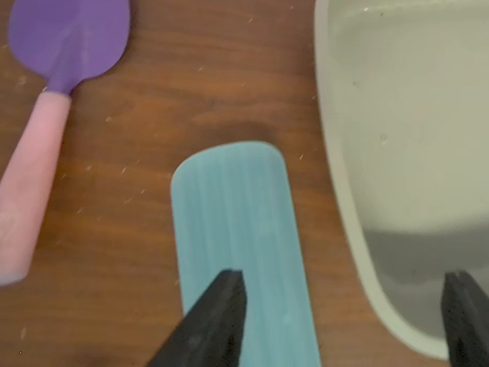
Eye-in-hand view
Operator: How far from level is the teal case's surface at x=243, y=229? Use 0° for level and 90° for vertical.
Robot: 4°.
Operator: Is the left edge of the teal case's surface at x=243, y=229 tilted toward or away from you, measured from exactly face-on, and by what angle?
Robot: 0°.
